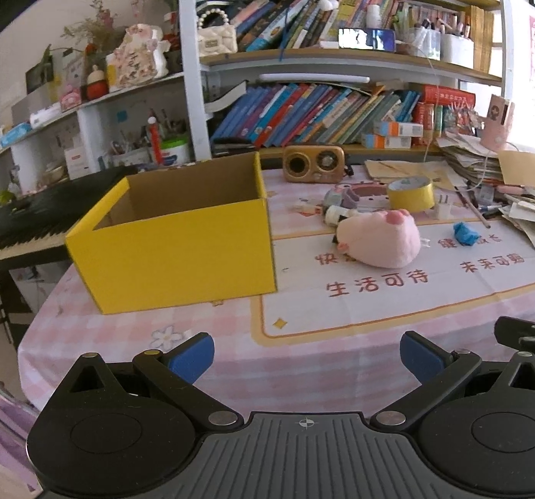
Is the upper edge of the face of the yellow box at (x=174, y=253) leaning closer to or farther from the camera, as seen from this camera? Closer to the camera.
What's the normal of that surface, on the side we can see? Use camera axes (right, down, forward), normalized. (0.08, 0.54, -0.84)
